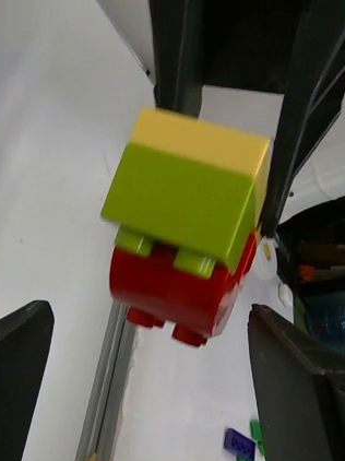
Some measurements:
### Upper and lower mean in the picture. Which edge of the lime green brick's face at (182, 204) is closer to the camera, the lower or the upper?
lower

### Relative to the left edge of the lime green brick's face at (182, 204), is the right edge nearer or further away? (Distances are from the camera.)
nearer

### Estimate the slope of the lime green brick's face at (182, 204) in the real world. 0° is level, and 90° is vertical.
71 degrees

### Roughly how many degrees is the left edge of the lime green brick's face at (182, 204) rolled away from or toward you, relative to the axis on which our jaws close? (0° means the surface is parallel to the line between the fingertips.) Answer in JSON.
{"direction": "away", "degrees": 13}

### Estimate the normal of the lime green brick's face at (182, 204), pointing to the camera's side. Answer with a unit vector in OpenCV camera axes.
(-0.20, -0.15, -0.97)

